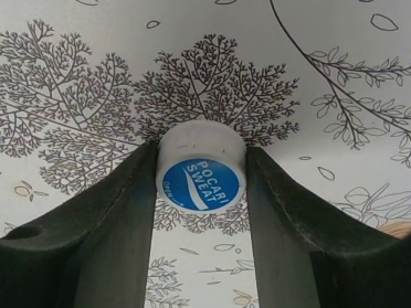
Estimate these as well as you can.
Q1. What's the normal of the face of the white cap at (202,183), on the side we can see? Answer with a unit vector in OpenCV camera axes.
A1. (-0.02, 0.69, -0.72)

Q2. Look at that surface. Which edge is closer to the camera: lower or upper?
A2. upper

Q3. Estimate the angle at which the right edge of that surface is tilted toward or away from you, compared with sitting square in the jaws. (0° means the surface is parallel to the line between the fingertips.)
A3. 1° toward

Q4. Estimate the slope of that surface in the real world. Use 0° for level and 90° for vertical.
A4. 1°

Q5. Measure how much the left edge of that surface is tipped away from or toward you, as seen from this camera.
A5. 2° away

